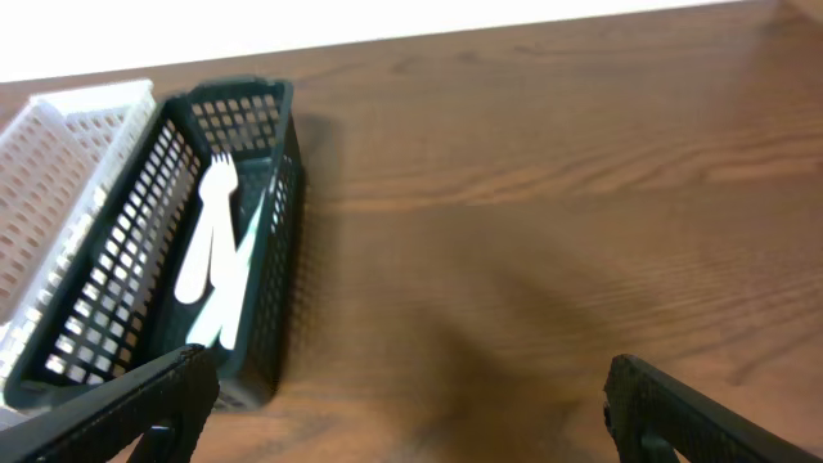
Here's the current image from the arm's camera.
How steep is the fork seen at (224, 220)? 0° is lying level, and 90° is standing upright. 1 degree
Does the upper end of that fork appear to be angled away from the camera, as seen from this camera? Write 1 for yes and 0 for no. 1
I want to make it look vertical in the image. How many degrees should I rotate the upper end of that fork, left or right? Turn it 4 degrees left
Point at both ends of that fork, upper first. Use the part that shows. (228, 153) and (220, 287)
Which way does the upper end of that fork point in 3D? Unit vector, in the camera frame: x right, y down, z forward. x=-0.24, y=-0.74, z=0.63
